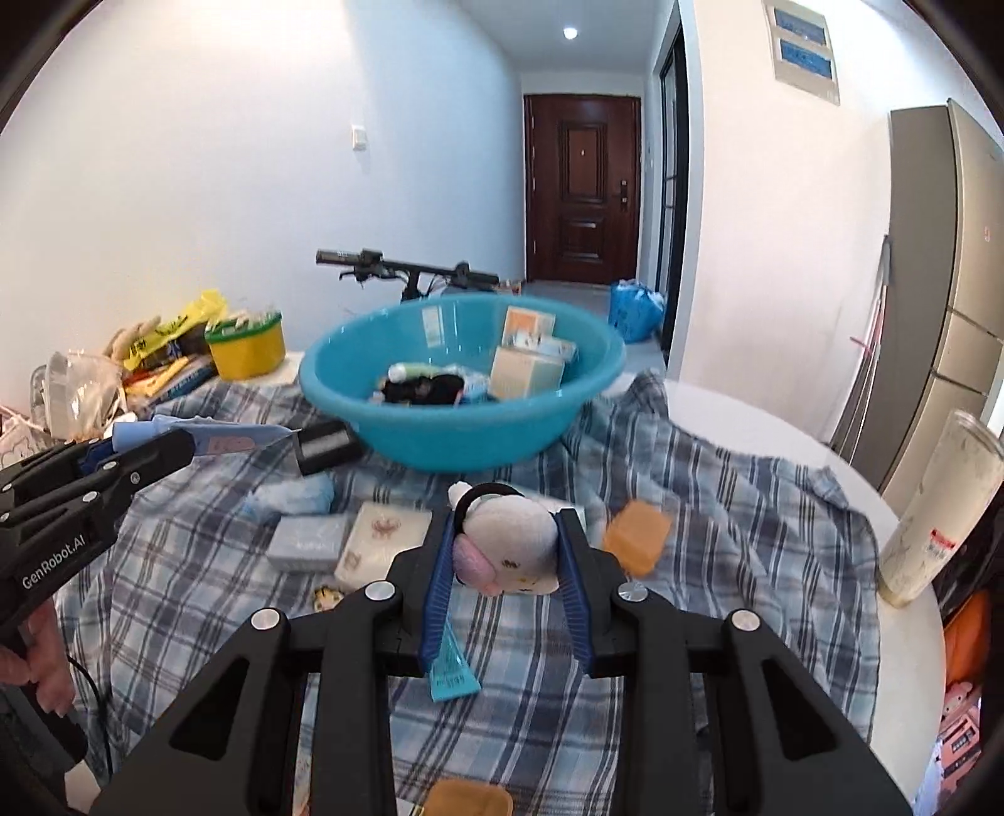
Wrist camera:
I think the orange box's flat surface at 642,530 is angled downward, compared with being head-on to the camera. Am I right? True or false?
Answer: false
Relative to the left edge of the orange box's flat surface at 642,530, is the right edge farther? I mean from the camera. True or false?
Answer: true
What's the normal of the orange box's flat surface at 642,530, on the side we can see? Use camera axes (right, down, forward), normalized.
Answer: x=0.24, y=-0.86, z=-0.44
